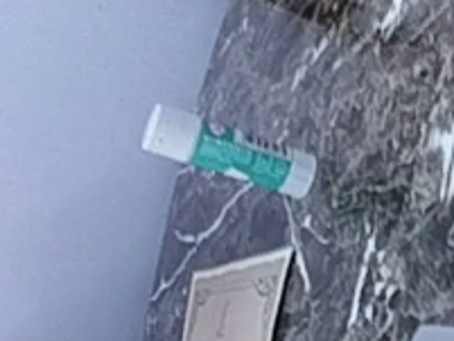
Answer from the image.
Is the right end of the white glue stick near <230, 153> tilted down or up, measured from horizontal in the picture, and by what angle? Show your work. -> Ends: right <313, 182>; left <146, 125>
Result: Down by 19°.
